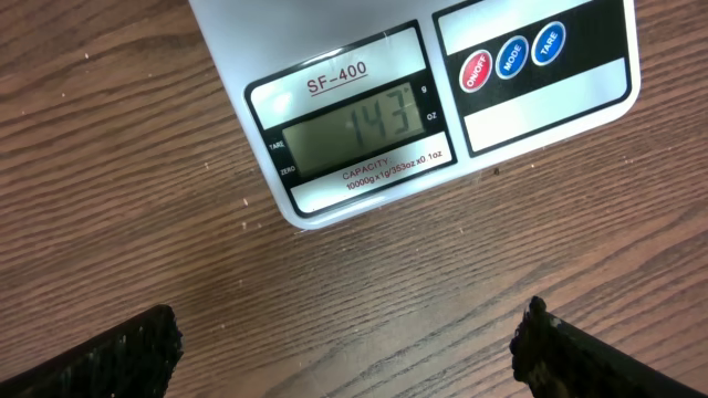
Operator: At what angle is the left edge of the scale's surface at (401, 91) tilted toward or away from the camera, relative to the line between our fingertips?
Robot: Toward by 4 deg.
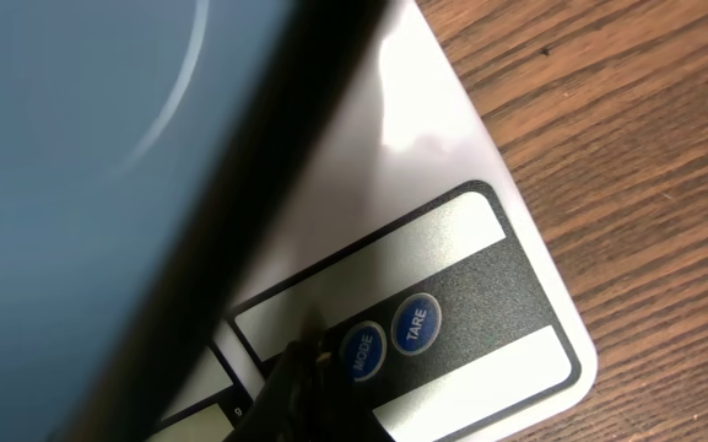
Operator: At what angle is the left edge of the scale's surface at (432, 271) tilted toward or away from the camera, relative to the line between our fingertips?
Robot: Away by 3 deg.
